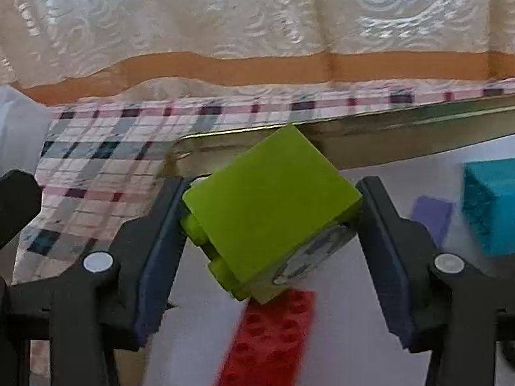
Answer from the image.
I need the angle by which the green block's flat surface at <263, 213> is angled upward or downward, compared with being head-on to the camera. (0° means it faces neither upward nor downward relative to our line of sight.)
upward by 20°
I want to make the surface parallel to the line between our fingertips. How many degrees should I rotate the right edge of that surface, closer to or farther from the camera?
turn it farther from the camera by 7°
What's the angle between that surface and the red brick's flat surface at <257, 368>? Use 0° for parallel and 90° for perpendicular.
22°
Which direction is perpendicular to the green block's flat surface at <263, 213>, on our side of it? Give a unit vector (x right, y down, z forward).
[-0.15, -0.39, -0.91]
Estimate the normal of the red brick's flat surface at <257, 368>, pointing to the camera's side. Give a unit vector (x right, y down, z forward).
[-0.16, -0.70, -0.70]
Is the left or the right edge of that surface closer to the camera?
the right edge
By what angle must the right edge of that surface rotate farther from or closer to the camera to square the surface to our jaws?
turn it farther from the camera by 9°
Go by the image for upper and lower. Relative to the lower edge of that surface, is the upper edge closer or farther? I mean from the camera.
farther
